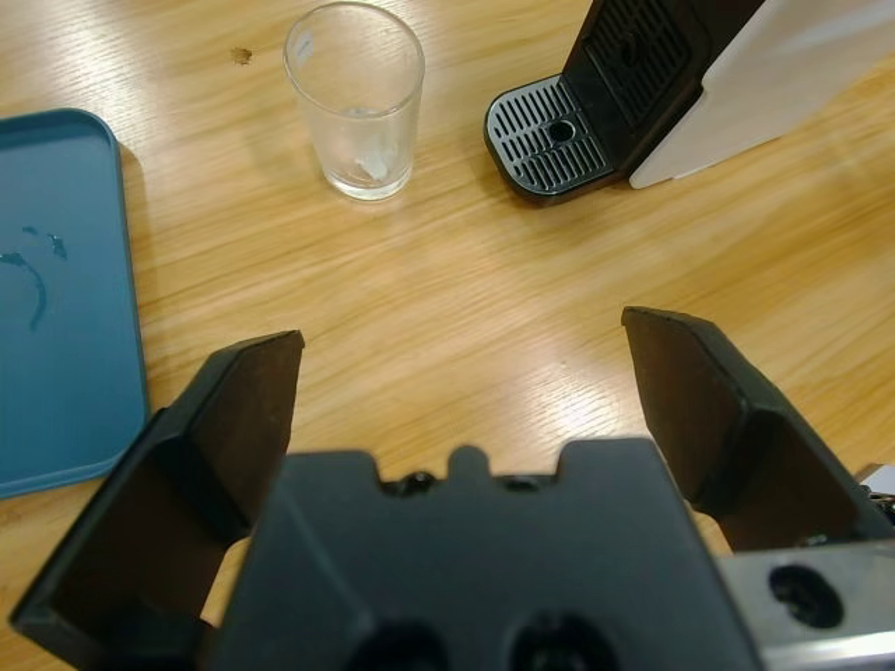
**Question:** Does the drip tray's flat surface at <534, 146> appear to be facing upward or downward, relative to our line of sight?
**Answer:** up

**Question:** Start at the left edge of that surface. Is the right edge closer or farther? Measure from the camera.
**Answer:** farther

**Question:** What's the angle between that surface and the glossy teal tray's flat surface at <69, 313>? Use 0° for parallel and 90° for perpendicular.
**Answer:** 1 degree

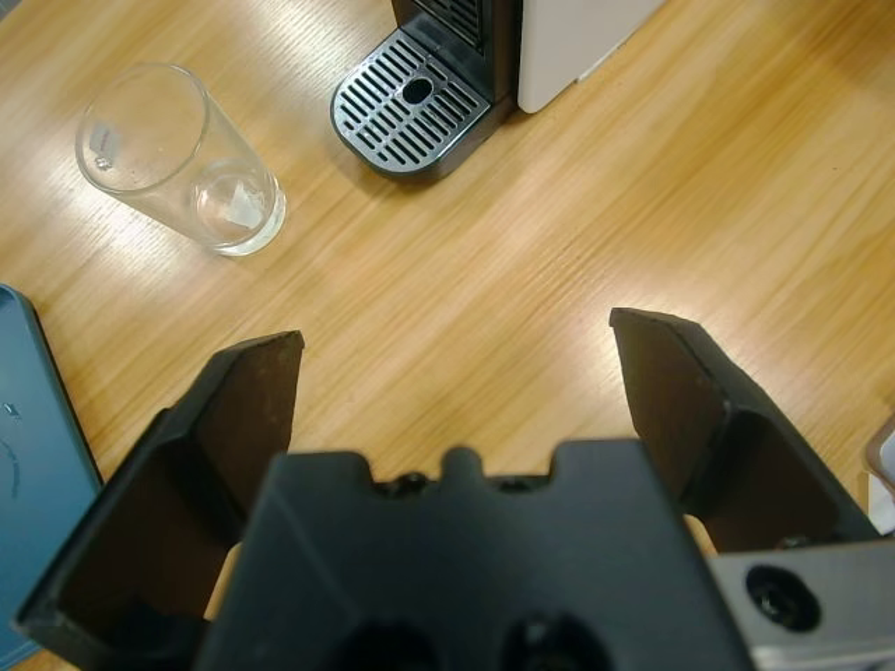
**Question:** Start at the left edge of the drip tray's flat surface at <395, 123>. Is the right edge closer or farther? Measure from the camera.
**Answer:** closer

